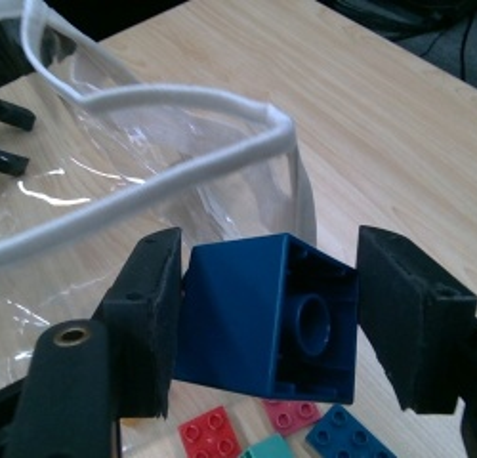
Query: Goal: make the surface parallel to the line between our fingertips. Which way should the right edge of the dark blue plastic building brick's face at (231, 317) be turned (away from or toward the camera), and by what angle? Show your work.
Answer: Normal (right, down, forward): x=-0.60, y=-0.33, z=-0.73
Line between the fingertips: x=1.00, y=0.01, z=0.02
Result: turn it 38 degrees away from the camera
